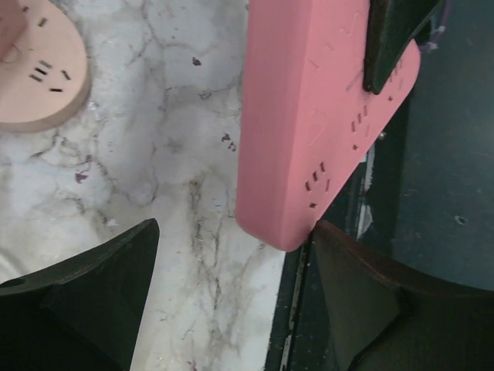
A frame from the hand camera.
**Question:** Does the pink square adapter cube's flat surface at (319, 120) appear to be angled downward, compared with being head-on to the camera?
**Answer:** yes

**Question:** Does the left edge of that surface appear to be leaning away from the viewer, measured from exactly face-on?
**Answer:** no

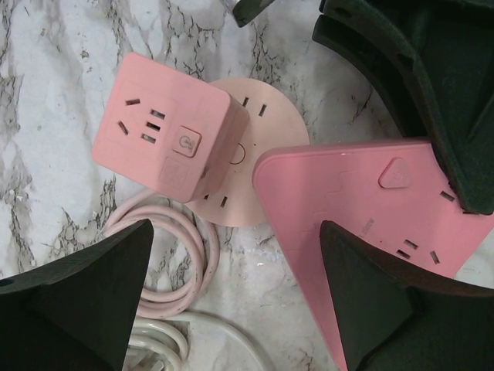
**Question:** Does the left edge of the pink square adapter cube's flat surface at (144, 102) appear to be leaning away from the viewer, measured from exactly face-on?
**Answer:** yes

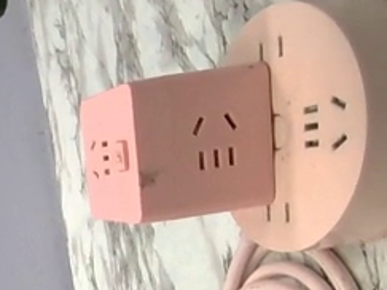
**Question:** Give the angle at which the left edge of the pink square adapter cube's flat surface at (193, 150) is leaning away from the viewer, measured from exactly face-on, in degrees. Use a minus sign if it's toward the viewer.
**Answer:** -28

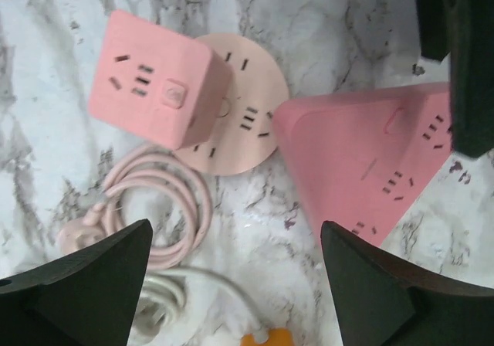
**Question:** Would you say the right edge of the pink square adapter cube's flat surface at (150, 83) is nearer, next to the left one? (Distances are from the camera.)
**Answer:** yes

